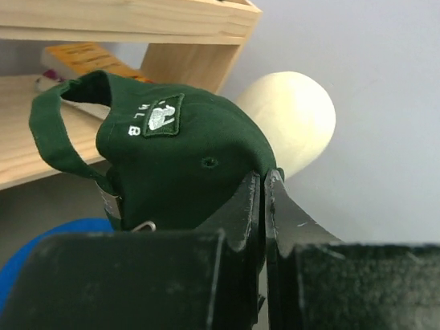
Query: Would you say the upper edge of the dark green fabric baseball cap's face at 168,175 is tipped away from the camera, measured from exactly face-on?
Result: no
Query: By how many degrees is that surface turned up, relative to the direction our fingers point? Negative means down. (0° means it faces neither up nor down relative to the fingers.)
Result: 34
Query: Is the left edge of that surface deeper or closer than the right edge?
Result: deeper
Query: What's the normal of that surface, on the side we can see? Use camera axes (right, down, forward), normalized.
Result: [-0.27, 0.36, -0.89]
